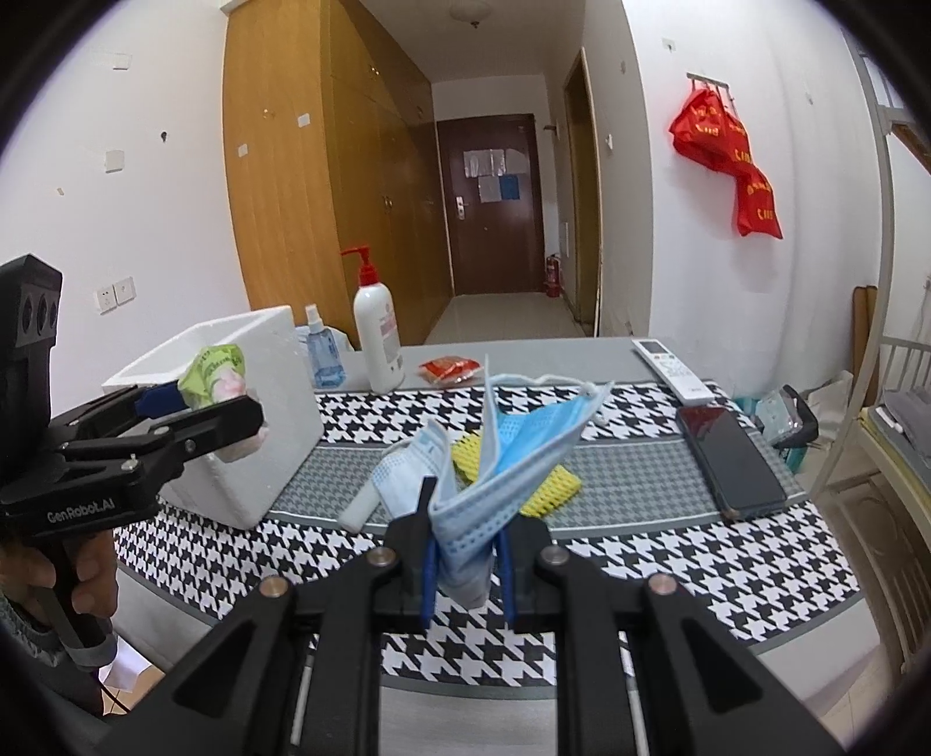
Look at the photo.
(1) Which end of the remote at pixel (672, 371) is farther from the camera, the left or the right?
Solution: left
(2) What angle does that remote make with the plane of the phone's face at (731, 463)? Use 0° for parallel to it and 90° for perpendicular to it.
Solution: 0°
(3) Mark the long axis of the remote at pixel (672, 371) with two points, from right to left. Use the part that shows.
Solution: (708, 408) and (635, 336)
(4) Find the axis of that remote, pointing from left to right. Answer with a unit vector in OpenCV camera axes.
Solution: [0.00, 0.46, -0.89]
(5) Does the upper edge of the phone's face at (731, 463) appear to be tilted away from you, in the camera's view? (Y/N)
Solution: Y
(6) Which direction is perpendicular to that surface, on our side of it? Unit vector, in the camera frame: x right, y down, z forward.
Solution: [-0.11, -0.89, -0.45]
